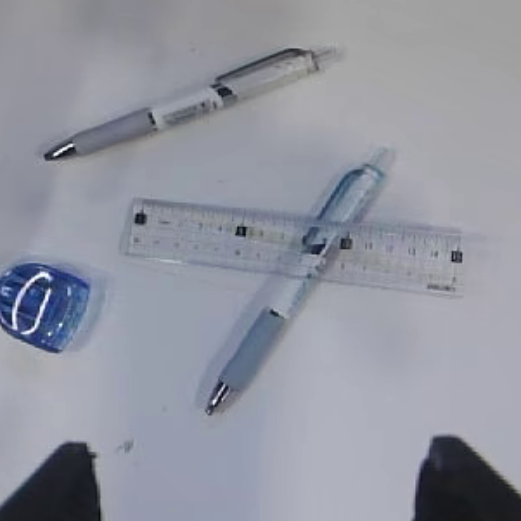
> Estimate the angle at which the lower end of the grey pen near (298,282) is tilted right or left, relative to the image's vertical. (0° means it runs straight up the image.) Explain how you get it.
Ends: lower (212,416); upper (385,147)
Result: left by 33 degrees
